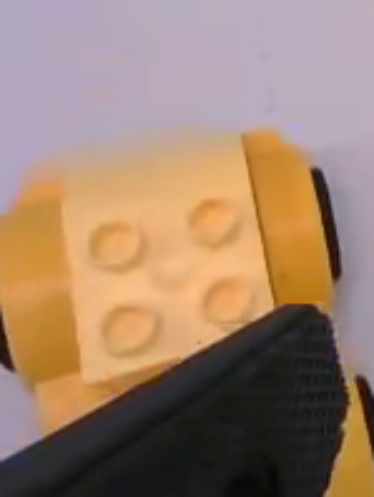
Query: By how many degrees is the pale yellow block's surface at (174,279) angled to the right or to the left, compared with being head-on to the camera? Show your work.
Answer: Normal (right, down, forward): (-0.05, -0.25, -0.97)
Result: Left by 4 degrees.
